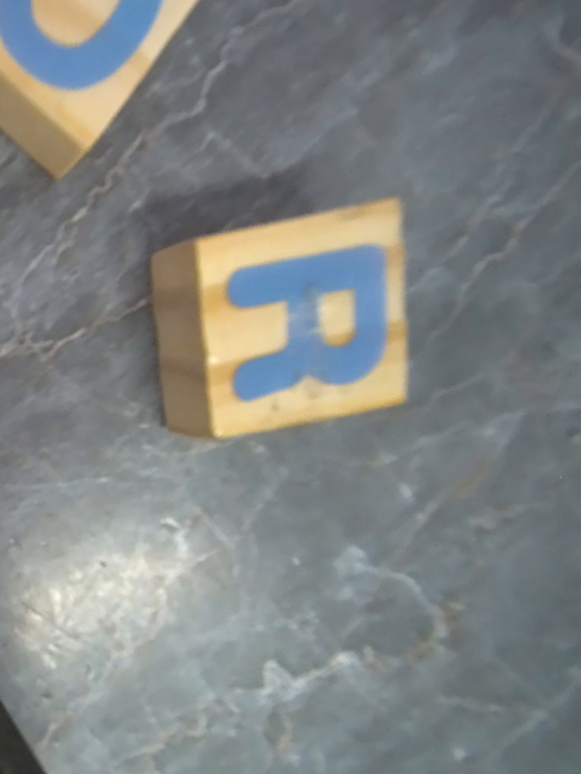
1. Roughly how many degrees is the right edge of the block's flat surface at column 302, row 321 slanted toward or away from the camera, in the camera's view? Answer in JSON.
{"direction": "away", "degrees": 39}
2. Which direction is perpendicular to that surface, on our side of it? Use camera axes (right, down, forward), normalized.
[0.62, 0.08, -0.78]
